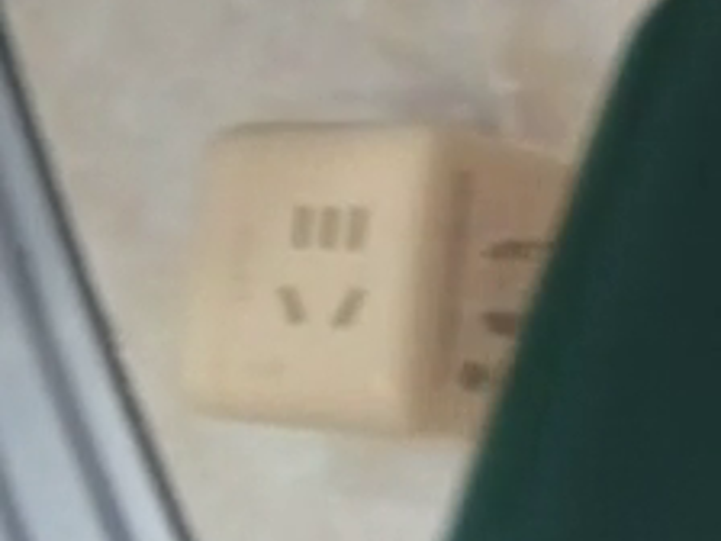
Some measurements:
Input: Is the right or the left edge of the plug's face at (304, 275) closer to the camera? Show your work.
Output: Normal (right, down, forward): [-0.62, -0.12, -0.78]
Result: The right edge
